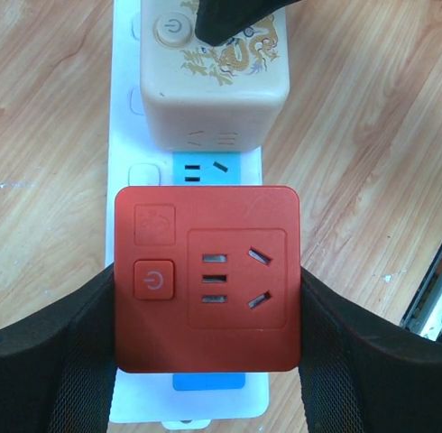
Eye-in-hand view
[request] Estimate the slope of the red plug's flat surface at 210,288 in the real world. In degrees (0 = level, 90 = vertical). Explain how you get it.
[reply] Normal (right, down, forward): x=0.05, y=-0.09, z=-1.00
Up: x=0.10, y=-0.16, z=-0.98
Result: 5°
